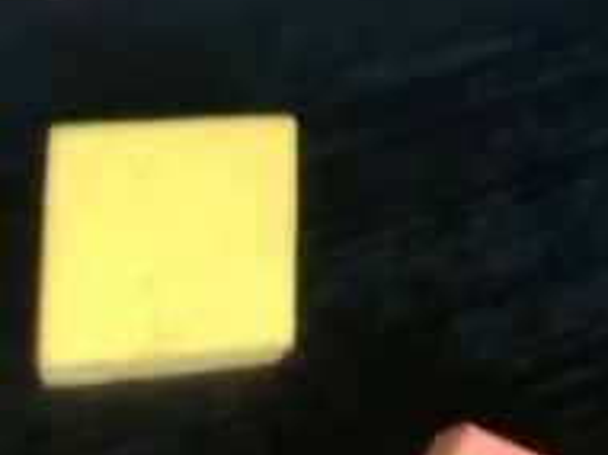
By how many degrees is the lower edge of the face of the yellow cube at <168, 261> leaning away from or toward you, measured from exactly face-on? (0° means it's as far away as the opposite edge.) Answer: Toward me by 4 degrees.
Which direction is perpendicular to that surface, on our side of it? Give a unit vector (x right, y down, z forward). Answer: (0.04, -0.09, -1.00)
